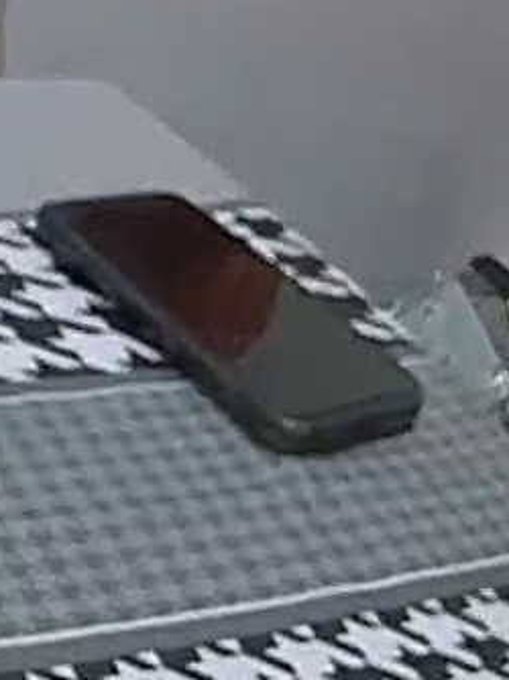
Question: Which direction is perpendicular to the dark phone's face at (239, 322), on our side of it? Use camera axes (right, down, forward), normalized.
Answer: (0.24, -0.85, -0.46)

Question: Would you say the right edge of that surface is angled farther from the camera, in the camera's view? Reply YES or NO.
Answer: YES

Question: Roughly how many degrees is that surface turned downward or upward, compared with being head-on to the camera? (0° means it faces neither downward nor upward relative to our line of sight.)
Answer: 62° up.

